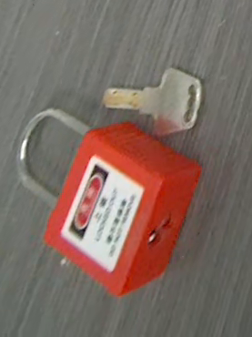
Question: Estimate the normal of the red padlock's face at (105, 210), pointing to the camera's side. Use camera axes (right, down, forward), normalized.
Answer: x=-0.74, y=0.10, z=-0.66

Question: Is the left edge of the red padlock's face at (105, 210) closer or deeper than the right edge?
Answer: Deeper.

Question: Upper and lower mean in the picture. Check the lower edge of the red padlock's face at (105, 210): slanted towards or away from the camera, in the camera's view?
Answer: Away from the camera.

